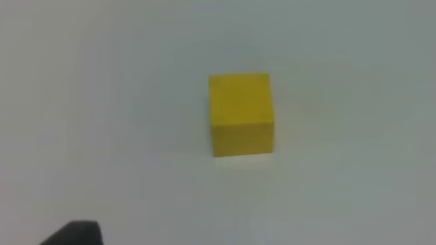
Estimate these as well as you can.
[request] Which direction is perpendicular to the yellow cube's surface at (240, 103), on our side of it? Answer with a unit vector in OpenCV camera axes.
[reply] [-0.07, -0.54, -0.84]
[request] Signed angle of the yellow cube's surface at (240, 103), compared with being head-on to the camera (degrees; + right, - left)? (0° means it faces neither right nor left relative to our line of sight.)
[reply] -3
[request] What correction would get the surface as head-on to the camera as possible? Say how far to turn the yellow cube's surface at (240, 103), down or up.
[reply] Turn it down by 34°
